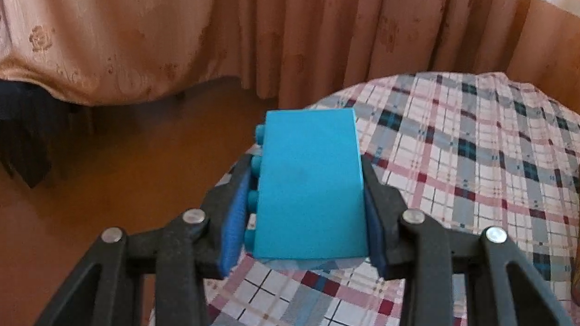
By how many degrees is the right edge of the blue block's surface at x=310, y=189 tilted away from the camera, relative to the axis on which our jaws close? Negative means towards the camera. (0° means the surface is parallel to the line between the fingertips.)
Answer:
-5
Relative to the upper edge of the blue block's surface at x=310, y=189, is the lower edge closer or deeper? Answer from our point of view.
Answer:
Closer.
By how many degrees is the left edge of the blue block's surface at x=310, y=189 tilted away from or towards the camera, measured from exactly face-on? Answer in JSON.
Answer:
{"direction": "away", "degrees": 3}
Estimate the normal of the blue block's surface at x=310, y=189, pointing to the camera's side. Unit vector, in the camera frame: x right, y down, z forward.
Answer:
x=-0.11, y=-0.46, z=-0.88
